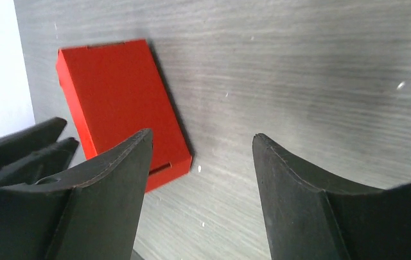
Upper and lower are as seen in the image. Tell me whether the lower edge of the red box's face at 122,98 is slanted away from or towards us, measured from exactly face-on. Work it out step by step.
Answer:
Normal (right, down, forward): [0.52, -0.23, -0.82]
Result: towards us
